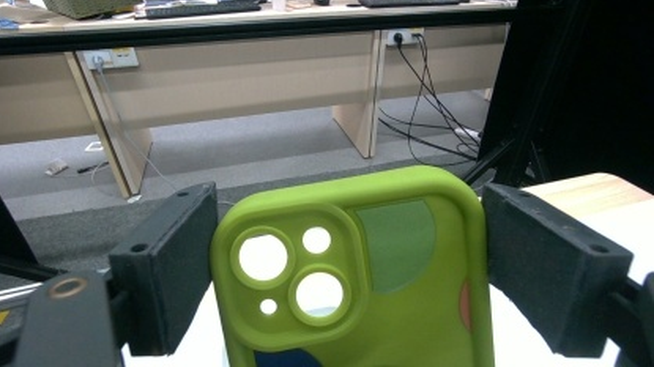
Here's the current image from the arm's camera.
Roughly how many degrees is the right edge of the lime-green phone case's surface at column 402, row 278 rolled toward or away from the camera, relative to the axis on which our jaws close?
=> 2 deg away.
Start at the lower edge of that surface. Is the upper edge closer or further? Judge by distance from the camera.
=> Closer.
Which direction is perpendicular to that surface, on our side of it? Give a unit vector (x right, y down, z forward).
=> x=0.06, y=0.15, z=-0.99
